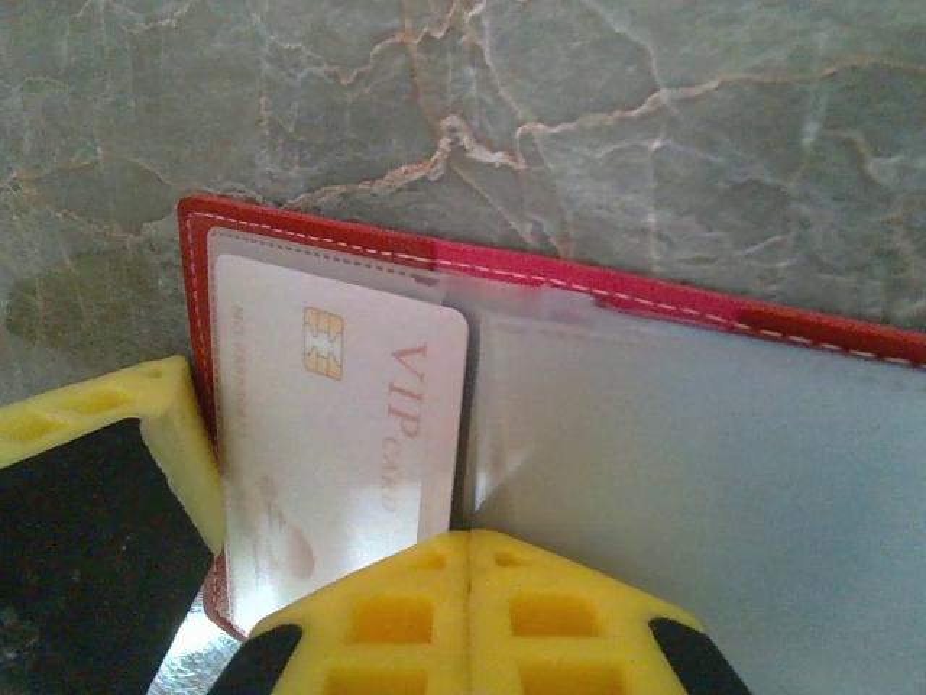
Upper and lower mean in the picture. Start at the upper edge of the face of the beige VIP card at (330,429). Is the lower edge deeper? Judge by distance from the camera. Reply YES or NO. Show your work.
Normal (right, down, forward): [-0.48, 0.25, -0.84]
Result: YES
